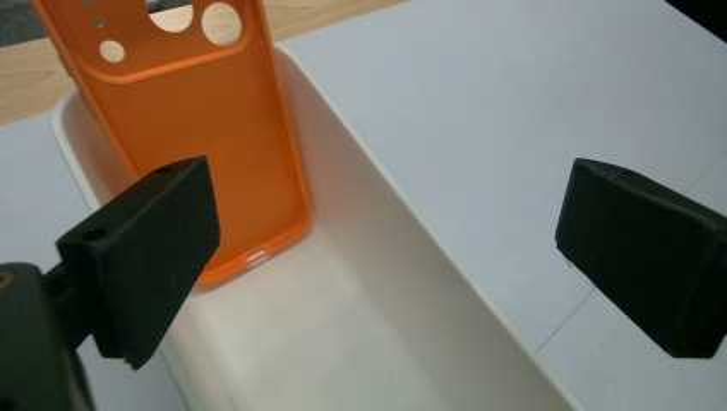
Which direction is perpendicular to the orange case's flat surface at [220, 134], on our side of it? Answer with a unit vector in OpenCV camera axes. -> x=0.55, y=0.45, z=-0.70
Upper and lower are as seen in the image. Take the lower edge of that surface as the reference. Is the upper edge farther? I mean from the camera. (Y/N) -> N
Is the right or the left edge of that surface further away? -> The right edge
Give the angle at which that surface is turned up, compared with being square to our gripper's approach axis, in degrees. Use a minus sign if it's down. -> -15
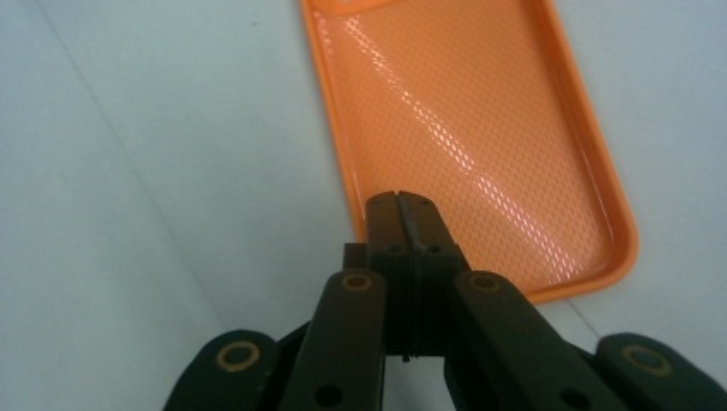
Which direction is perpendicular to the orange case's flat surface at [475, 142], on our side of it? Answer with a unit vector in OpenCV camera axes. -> x=-0.14, y=-0.15, z=-0.98
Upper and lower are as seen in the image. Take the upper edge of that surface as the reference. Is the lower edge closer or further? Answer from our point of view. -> Closer
